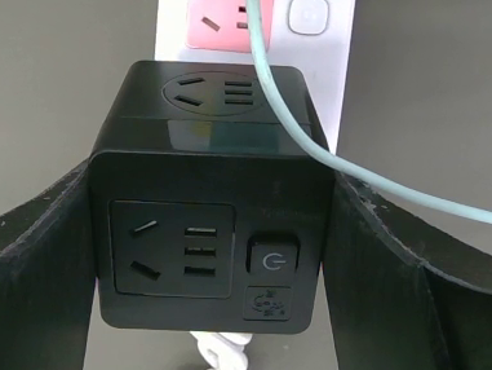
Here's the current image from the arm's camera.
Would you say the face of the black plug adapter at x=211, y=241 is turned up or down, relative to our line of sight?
down
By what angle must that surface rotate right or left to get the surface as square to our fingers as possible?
0°
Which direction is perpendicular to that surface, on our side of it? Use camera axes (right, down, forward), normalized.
(0.04, 0.52, -0.85)
